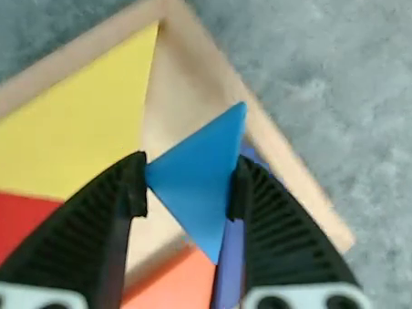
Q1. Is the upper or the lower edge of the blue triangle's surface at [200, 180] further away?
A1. lower

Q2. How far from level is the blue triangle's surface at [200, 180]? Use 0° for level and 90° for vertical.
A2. 14 degrees

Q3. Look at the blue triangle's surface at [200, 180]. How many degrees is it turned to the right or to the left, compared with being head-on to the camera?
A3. 2 degrees left

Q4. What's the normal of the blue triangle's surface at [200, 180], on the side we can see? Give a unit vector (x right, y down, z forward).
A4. [-0.02, 0.19, -0.98]

